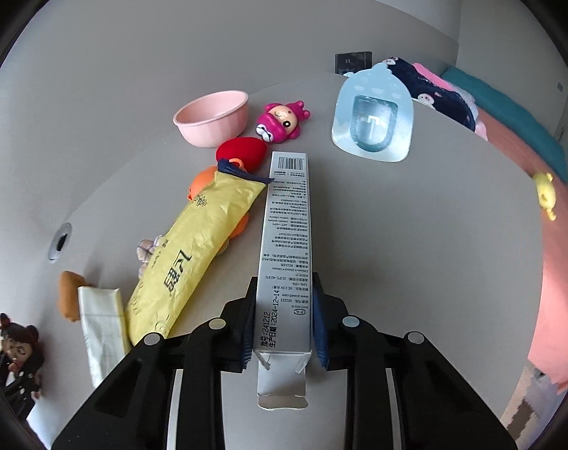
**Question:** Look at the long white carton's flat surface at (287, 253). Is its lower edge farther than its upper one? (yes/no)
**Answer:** no

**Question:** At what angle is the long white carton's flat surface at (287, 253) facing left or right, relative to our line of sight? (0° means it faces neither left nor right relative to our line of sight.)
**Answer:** 1 degree right

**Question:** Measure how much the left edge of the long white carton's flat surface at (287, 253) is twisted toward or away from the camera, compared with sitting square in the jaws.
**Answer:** 0 degrees

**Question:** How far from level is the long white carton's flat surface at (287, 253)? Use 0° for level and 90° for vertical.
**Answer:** 5 degrees

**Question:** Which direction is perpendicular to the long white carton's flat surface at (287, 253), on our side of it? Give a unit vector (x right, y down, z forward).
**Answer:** (0.00, -0.59, -0.81)

